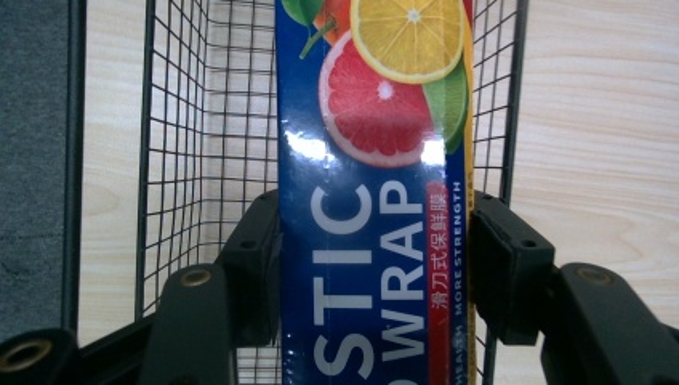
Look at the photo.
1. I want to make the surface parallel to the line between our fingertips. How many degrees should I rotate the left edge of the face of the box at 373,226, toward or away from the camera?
turn it toward the camera by 2°
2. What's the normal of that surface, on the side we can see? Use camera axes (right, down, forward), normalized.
x=-0.03, y=-0.06, z=-1.00
